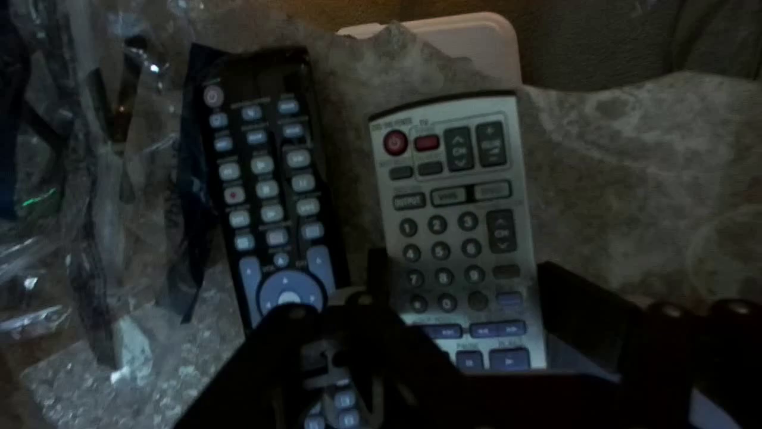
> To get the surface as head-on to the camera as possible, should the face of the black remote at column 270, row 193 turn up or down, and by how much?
Turn it up by 1 deg.
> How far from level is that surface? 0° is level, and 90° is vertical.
5 deg.
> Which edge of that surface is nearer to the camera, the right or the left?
Right.
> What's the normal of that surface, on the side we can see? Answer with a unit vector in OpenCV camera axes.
(-0.11, 0.07, -0.99)
